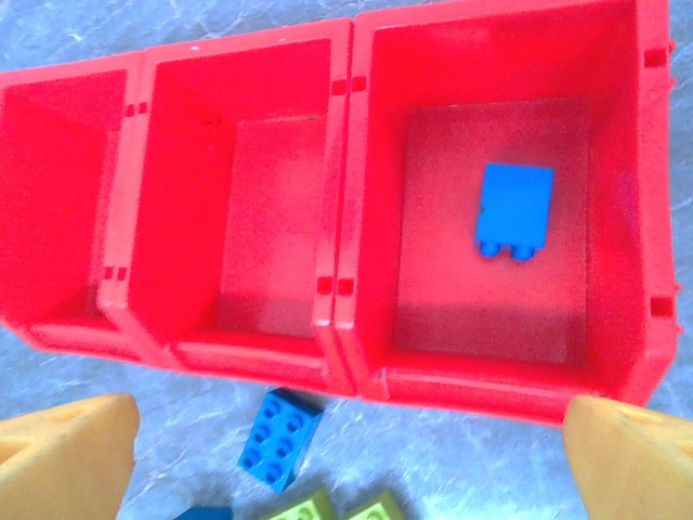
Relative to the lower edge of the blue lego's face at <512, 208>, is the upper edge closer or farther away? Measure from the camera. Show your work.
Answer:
Normal (right, down, forward): (-0.33, -0.11, -0.94)
Result: farther away
